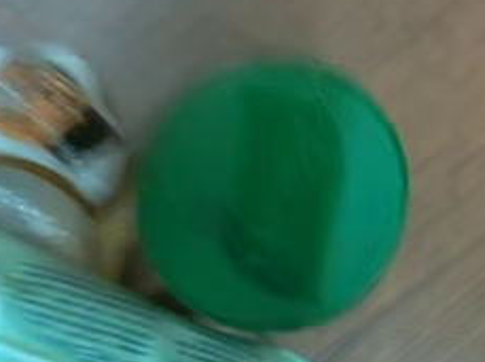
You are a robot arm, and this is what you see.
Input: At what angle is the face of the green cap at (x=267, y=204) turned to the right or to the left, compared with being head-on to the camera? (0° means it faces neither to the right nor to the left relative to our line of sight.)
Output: 11 degrees to the right
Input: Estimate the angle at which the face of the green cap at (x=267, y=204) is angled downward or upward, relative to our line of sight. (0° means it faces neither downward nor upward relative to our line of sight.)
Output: 7 degrees downward
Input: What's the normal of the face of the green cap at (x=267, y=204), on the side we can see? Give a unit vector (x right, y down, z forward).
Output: (0.16, 0.08, -0.98)
